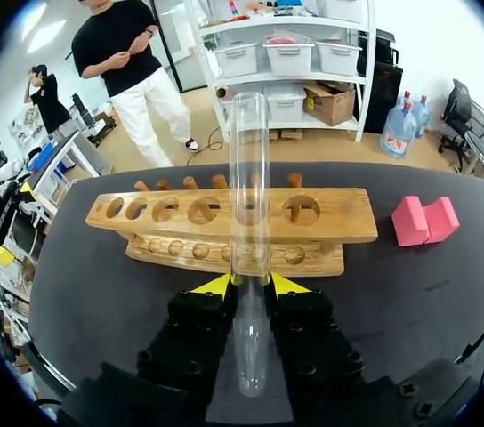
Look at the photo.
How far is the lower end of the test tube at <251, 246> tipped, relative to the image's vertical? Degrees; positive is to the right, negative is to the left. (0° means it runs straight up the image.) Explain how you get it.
Ends: lower <253, 396>; upper <251, 92>
Result: 0
